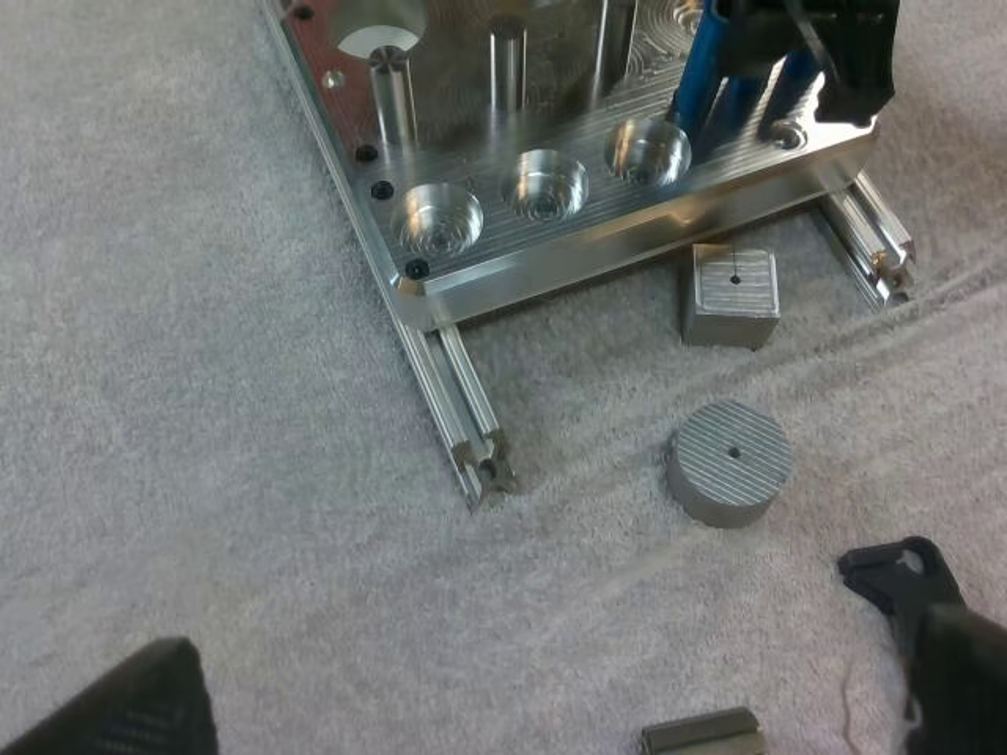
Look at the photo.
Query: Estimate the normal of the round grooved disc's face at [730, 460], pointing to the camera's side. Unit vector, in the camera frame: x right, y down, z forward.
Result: (0.00, -0.47, -0.88)
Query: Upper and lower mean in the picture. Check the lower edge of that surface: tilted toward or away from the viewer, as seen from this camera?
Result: toward
